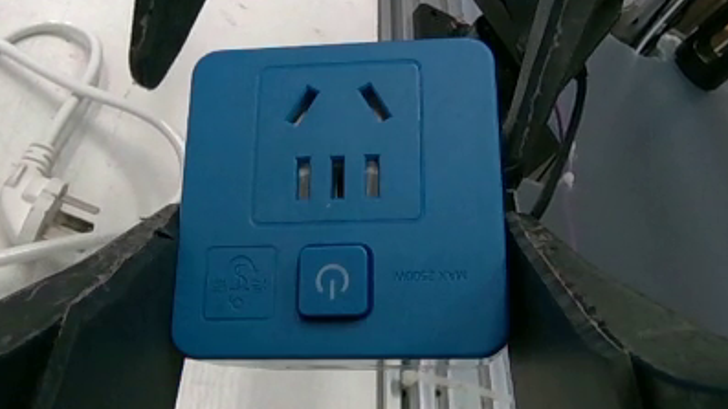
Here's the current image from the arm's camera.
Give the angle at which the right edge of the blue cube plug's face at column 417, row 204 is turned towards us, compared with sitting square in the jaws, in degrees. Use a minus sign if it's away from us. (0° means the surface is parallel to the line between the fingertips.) 6
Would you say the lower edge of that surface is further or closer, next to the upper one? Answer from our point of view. Closer
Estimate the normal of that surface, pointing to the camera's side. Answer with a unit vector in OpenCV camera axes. (-0.12, -0.25, -0.96)
